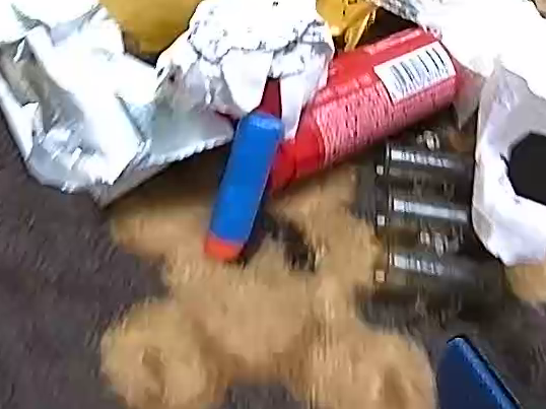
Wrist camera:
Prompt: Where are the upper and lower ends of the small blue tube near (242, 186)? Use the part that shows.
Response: (263, 112) and (220, 260)

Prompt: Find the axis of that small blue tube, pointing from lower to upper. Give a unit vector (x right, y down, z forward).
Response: x=0.28, y=-0.90, z=-0.32

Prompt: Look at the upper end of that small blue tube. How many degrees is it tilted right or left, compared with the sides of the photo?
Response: right by 16 deg

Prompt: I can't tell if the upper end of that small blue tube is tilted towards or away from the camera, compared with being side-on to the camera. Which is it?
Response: towards the camera

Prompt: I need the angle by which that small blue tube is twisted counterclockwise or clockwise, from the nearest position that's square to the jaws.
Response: clockwise by 13 deg

